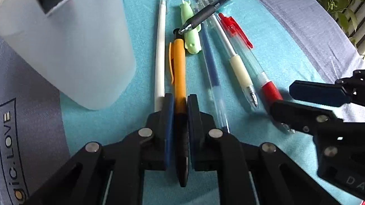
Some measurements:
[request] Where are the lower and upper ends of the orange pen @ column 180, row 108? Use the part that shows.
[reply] column 184, row 186 and column 176, row 28
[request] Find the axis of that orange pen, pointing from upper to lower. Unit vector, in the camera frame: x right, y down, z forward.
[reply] [0.05, 0.93, -0.37]
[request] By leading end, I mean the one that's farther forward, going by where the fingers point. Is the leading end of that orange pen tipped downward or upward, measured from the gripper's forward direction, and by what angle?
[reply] up by 38°
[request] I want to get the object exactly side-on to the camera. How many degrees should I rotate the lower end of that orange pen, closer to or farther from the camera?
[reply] turn it farther from the camera by 25°
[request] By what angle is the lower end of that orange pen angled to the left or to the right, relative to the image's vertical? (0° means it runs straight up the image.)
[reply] right by 3°
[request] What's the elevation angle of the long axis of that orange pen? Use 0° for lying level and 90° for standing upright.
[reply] 4°
